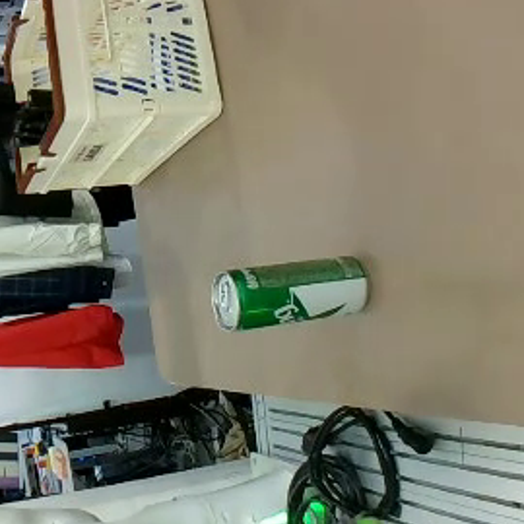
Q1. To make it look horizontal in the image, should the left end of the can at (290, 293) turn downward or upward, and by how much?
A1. Turn it 5 degrees upward.

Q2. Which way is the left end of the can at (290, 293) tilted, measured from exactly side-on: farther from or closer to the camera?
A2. Closer to the camera.

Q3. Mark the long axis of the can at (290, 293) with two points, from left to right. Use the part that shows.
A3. (212, 300) and (368, 286)

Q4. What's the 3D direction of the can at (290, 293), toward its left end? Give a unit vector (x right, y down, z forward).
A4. x=-0.91, y=0.07, z=-0.41

